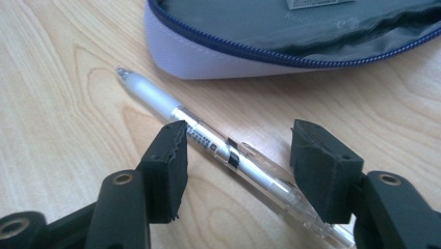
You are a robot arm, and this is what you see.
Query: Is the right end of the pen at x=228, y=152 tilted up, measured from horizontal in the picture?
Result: No.
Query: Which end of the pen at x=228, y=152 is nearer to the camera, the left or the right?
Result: Right.
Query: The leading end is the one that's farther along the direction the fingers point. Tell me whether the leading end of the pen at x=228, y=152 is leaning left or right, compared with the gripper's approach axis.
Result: Left.
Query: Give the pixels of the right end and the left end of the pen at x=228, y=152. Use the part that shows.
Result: x=352, y=248 and x=119, y=67
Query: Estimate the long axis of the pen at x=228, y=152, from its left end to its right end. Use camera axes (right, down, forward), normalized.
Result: [0.76, 0.56, -0.32]
